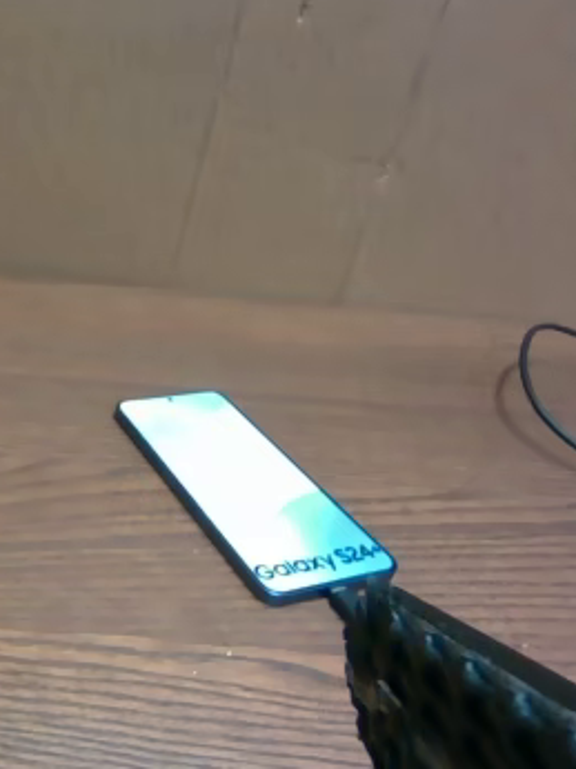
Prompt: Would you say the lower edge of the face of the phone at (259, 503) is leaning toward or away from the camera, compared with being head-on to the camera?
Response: toward

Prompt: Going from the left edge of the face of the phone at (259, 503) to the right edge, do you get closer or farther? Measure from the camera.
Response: farther

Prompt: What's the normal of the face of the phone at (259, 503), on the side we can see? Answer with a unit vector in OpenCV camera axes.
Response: x=0.27, y=-0.84, z=-0.48

